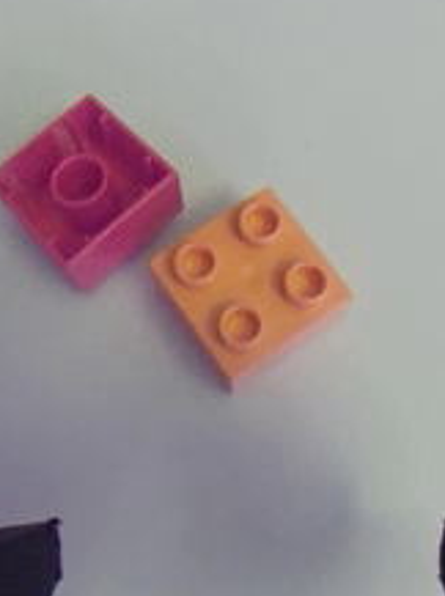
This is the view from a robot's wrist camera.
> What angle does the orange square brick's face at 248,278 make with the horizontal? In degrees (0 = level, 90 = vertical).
2°
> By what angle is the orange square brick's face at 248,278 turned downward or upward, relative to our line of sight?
upward by 19°
